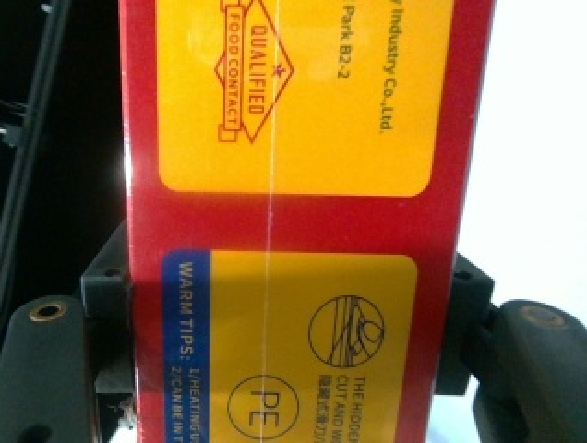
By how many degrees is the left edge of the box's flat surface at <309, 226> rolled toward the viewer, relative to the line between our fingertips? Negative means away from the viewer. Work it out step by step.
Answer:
Normal (right, down, forward): [0.13, 0.24, -0.96]
Line between the fingertips: [0.99, 0.01, 0.17]
Result: -2
